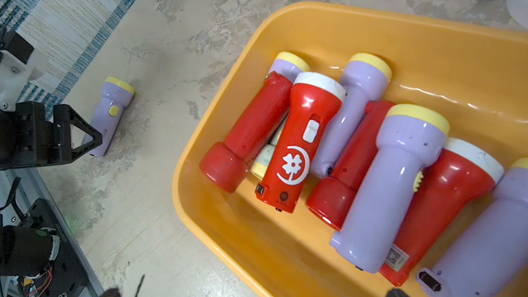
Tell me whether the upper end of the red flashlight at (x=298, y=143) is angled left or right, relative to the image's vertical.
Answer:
right
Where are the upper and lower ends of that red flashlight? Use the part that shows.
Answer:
(x=323, y=75) and (x=275, y=208)
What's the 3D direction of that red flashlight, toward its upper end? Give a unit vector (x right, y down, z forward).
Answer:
[0.36, -0.93, -0.02]
